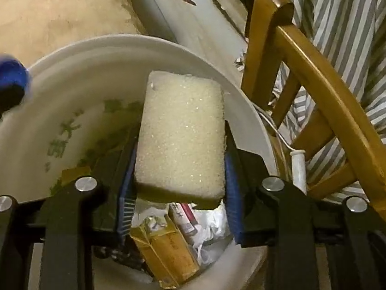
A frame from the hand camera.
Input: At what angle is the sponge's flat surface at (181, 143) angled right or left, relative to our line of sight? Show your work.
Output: Normal (right, down, forward): [0.11, -0.40, -0.91]
Result: 5 degrees right
